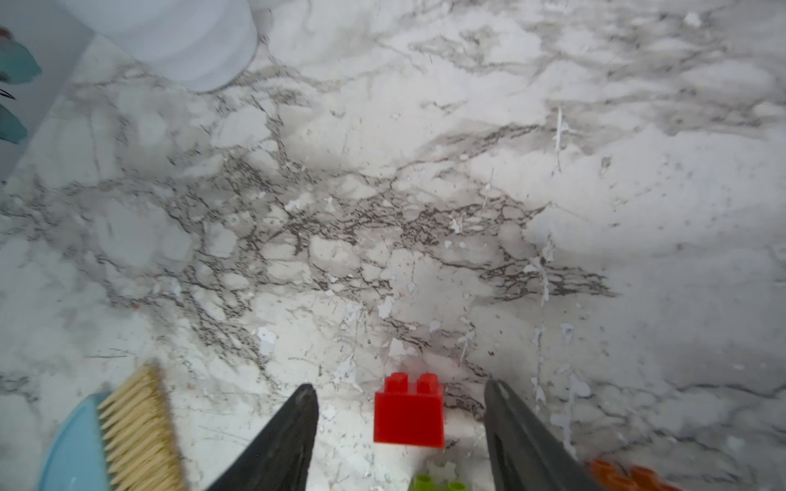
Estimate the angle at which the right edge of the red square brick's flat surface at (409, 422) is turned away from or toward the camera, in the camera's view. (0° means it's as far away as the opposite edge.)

3 degrees toward

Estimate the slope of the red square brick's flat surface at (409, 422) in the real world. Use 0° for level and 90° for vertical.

9 degrees

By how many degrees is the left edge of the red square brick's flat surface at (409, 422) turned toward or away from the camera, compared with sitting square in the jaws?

6 degrees away

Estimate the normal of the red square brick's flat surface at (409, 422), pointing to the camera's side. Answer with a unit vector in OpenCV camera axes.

[-0.11, -0.18, -0.98]

